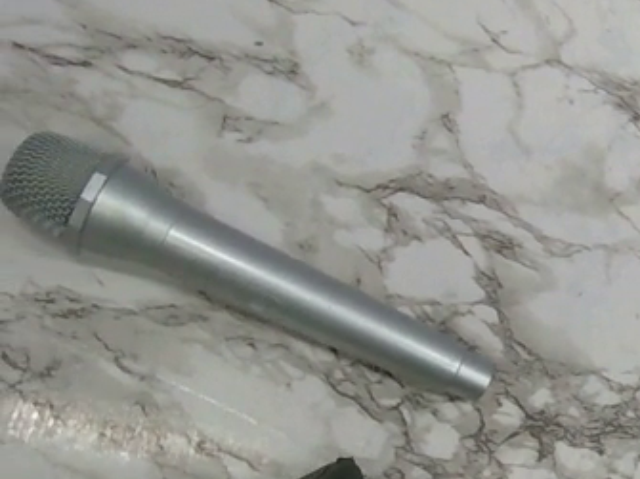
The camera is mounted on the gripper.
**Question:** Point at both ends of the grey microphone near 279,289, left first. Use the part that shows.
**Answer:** 10,160 and 487,388

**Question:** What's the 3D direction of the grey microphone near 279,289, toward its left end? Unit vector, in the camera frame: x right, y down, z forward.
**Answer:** x=-0.88, y=-0.46, z=-0.09

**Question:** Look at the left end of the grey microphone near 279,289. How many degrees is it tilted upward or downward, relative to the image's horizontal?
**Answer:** Up by 26°.

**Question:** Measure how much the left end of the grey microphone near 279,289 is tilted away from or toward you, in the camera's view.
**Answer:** Toward by 5°.

